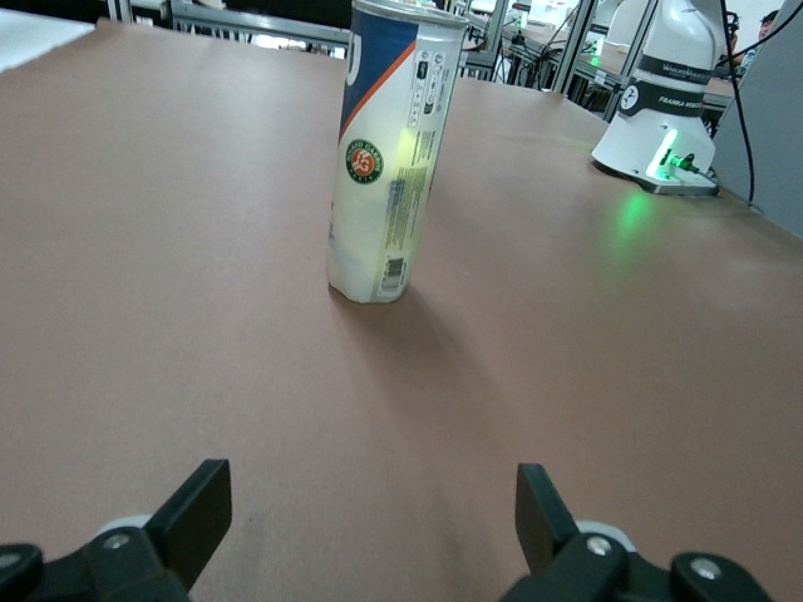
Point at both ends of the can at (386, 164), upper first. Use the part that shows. (410, 3) and (366, 303)
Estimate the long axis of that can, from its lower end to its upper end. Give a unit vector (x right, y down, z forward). x=0.16, y=-0.81, z=-0.56
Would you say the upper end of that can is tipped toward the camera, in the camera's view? yep
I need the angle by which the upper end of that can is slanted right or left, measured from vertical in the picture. 8 deg right
